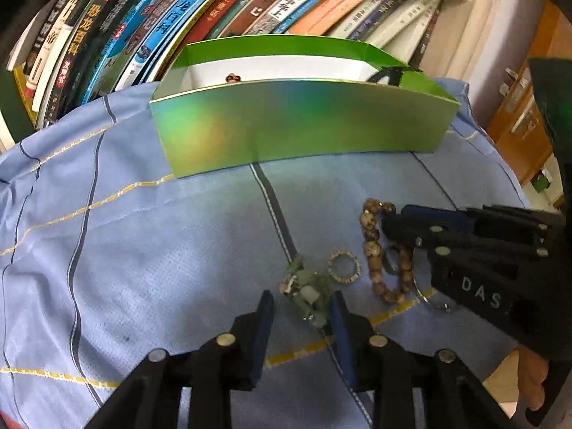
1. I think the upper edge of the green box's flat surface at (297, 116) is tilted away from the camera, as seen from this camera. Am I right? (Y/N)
N
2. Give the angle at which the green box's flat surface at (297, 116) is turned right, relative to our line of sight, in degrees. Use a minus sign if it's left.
19
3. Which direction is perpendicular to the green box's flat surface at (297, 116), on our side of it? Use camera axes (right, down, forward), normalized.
x=0.25, y=0.80, z=-0.54
